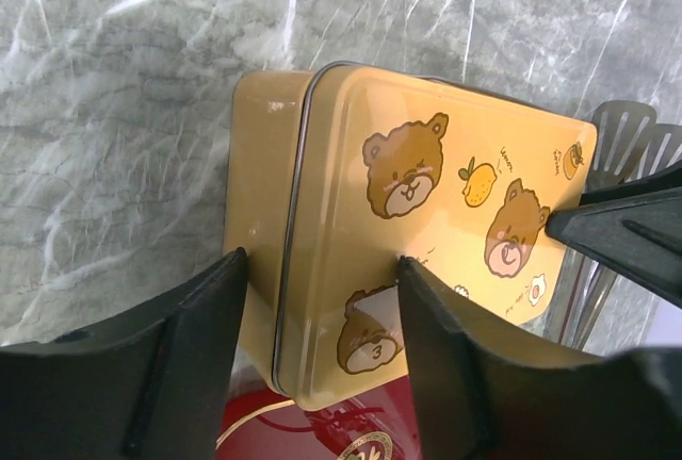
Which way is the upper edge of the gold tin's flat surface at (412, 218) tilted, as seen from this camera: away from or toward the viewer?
toward
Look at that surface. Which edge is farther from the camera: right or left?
right
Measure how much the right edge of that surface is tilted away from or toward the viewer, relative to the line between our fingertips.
away by 38°
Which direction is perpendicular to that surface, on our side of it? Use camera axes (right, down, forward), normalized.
[0.61, 0.27, -0.74]
